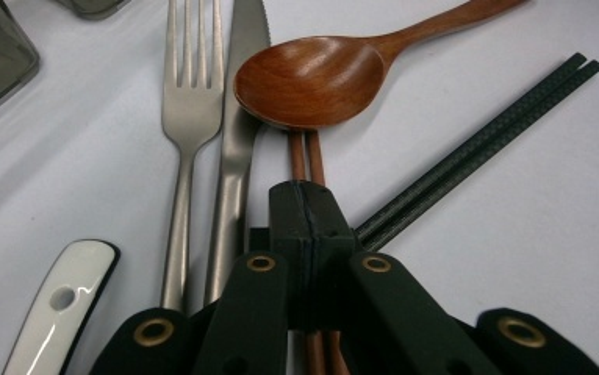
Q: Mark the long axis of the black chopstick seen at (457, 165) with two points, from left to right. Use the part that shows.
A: (360, 243) and (592, 59)
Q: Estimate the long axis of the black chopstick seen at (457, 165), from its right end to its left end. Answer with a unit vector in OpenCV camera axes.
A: x=-0.77, y=0.52, z=-0.36
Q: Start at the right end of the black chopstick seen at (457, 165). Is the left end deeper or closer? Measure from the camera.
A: Closer
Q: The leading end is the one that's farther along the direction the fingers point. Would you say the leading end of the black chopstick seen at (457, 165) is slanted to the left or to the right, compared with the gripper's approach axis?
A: Right
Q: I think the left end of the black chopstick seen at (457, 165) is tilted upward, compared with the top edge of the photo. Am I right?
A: No
